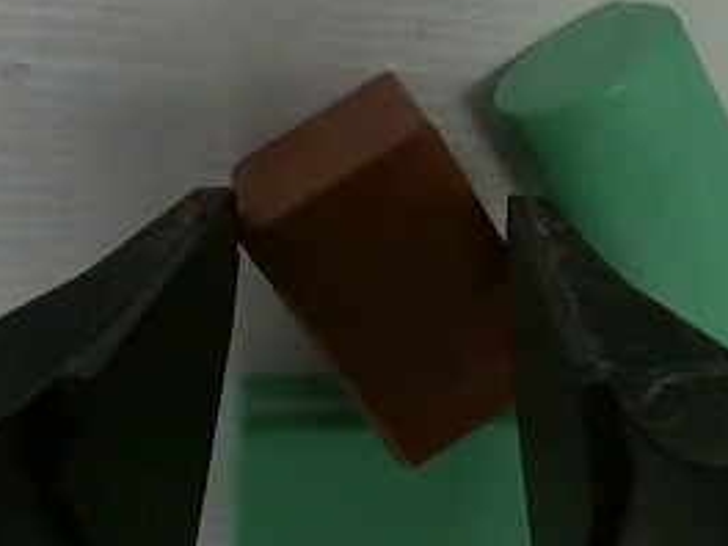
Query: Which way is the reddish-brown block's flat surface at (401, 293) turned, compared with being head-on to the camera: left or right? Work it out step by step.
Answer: Normal (right, down, forward): x=0.11, y=0.41, z=-0.91
Result: right
